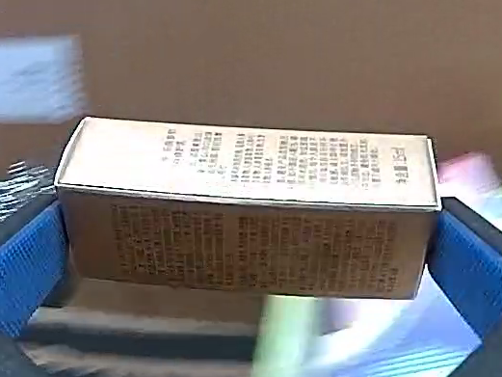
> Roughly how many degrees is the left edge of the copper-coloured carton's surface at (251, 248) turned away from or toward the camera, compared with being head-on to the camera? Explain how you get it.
Normal (right, down, forward): x=-0.07, y=0.62, z=-0.78
Result: Away from the camera by 5 degrees
